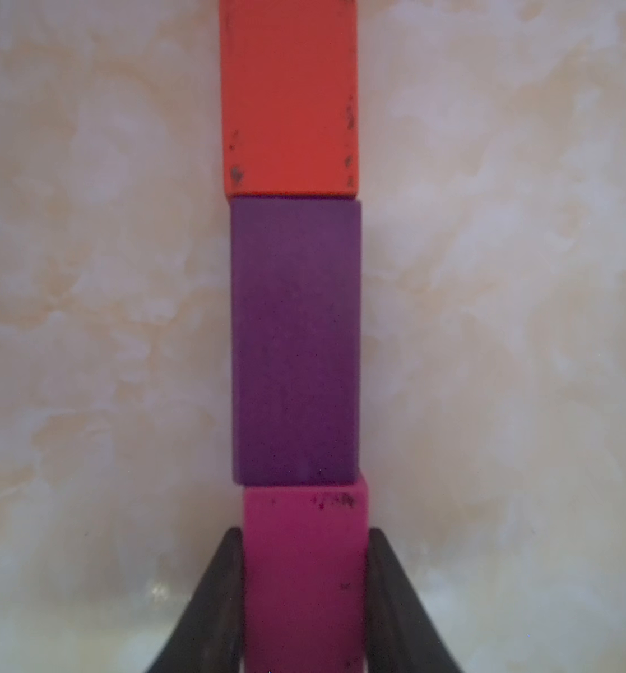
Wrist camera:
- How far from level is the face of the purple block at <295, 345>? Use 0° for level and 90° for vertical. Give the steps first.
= Normal (right, down, forward): [0.06, 0.04, -1.00]
Up: [0.09, 0.06, -0.99]
Result: 2°
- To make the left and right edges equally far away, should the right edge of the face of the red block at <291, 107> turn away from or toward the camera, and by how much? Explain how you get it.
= Normal (right, down, forward): [0.06, 0.05, -1.00]
Result: Turn it toward the camera by 1°
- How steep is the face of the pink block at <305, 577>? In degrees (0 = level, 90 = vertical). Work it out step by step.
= Normal (right, down, forward): [0.06, 0.04, -1.00]
Up: [0.09, 0.06, -0.99]
Result: 2°
